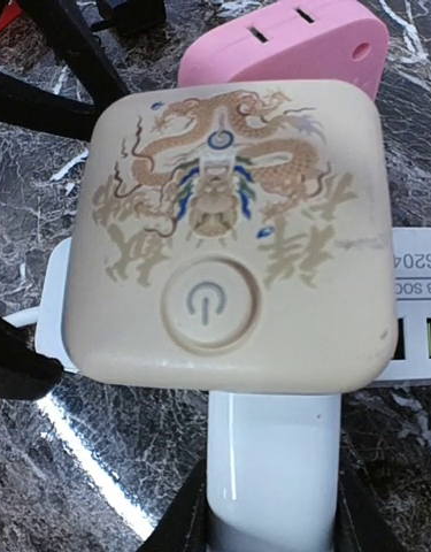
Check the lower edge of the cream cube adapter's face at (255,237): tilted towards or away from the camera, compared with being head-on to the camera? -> Towards the camera
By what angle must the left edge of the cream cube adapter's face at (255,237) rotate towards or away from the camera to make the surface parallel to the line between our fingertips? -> Turn it towards the camera by 4°
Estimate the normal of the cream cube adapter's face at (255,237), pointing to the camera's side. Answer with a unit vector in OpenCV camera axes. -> (-0.21, -0.24, -0.95)
